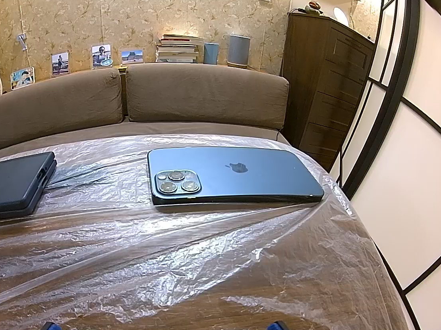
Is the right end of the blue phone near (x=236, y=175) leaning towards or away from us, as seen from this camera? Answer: Away
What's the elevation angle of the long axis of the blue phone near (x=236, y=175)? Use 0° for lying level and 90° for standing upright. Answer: 0 degrees
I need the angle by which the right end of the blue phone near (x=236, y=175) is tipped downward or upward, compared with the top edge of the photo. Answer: 3 degrees down
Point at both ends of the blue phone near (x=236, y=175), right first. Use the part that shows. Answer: (x=323, y=182) and (x=148, y=175)
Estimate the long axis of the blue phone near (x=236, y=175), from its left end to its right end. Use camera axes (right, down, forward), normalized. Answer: (0.97, 0.02, 0.24)
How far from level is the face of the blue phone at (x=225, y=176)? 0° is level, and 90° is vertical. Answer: 0 degrees
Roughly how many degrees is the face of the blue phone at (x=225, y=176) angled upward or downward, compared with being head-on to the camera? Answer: 55 degrees up
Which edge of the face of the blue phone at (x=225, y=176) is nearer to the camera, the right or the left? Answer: Left
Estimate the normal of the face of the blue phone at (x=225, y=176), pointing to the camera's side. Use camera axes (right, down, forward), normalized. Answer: (0.15, -0.84, -0.53)
